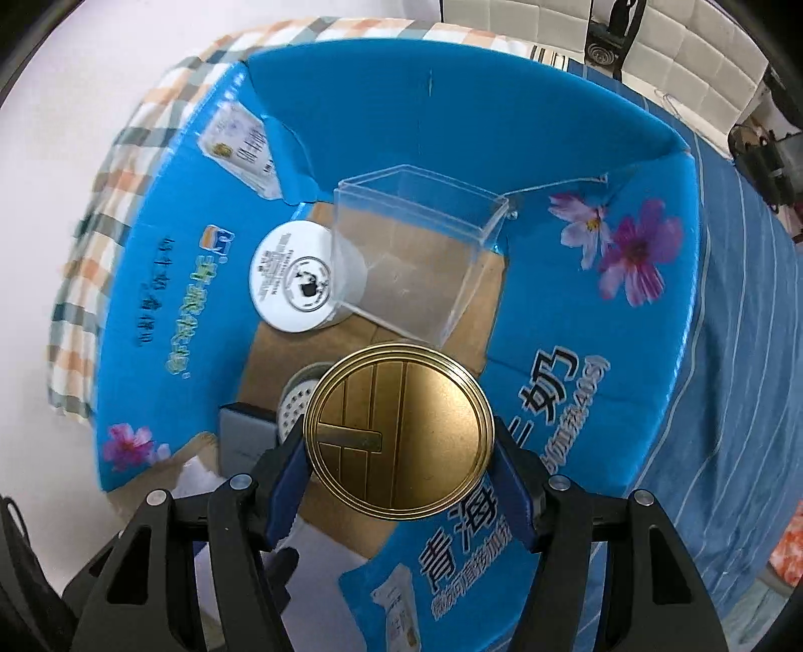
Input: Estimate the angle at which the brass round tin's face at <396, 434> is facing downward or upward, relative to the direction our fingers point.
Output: Up by 26 degrees
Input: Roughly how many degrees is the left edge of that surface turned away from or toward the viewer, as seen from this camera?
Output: Away by 3 degrees
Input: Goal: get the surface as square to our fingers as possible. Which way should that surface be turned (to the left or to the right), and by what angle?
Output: Turn it right by 3 degrees
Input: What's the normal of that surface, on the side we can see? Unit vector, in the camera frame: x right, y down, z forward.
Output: [-0.03, -0.23, -0.97]
